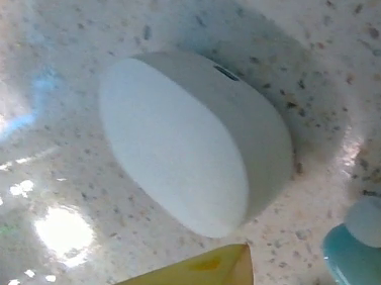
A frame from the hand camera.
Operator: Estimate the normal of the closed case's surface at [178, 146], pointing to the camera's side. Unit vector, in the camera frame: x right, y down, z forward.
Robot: (-0.73, 0.30, -0.61)
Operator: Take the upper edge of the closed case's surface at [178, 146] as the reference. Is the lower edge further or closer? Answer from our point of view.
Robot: further
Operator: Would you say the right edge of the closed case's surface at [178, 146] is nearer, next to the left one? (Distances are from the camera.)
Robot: yes
